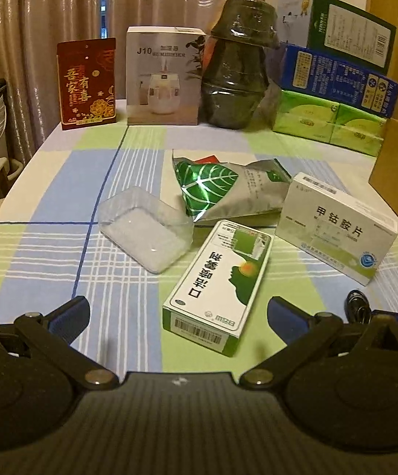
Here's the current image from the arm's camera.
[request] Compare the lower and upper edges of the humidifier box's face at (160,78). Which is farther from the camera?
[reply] The lower edge
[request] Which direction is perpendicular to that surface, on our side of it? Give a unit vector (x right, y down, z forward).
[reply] [0.16, 0.69, -0.70]
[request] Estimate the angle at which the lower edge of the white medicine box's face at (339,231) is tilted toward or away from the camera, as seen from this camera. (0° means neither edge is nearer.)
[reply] 25° away from the camera
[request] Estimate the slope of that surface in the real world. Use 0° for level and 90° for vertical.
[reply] 85°
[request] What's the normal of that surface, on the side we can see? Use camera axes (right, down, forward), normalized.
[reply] [-0.62, 0.42, -0.66]
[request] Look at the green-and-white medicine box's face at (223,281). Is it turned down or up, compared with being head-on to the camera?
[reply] Up
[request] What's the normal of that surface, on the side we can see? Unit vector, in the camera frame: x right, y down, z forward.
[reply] [0.11, -0.75, -0.66]
